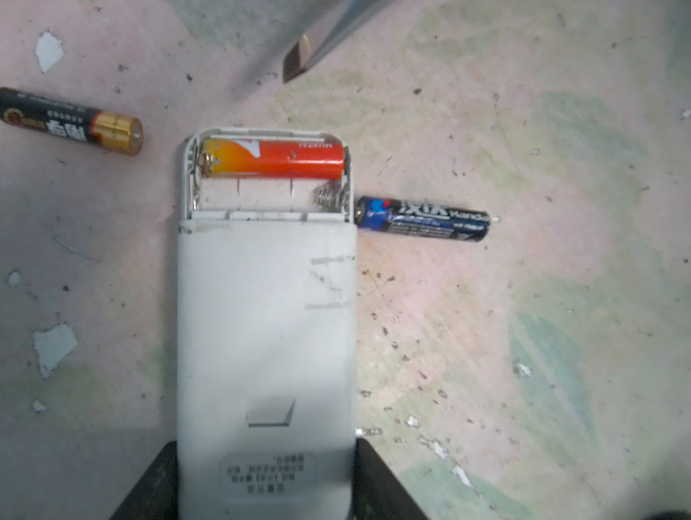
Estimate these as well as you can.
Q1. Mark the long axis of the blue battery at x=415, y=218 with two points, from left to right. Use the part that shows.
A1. x=354, y=210 and x=488, y=228

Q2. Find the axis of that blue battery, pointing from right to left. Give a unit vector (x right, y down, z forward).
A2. [-0.94, -0.11, -0.33]

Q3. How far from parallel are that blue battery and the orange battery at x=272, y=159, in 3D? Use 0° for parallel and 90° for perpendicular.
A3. 6 deg

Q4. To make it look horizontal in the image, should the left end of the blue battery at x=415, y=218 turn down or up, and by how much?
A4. turn it 8 deg down

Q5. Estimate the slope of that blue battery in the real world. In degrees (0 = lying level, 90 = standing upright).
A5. 2 deg

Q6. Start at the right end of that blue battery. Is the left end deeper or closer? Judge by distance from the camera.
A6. closer

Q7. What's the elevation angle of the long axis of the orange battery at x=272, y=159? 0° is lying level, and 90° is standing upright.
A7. 2 deg

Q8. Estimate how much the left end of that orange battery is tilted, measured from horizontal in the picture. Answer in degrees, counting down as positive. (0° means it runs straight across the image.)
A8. -1

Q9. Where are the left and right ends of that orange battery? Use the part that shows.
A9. x=199, y=158 and x=344, y=160

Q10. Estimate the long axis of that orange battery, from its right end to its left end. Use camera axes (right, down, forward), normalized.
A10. [-0.96, -0.03, -0.27]

